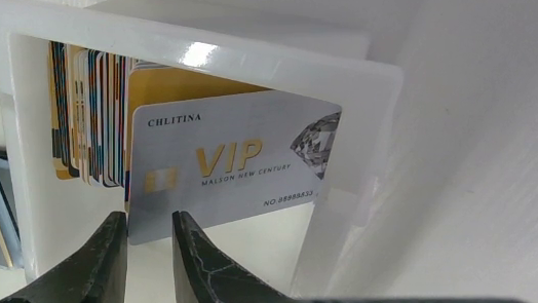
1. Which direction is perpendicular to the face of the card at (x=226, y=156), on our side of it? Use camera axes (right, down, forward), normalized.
(0.55, 0.39, -0.74)
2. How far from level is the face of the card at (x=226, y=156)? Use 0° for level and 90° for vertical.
48°.
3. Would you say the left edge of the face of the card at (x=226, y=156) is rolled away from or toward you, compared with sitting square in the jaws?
Toward me.
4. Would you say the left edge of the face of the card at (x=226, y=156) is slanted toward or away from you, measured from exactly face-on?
Toward me.
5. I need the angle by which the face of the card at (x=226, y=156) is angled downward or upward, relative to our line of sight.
Downward by 27°.
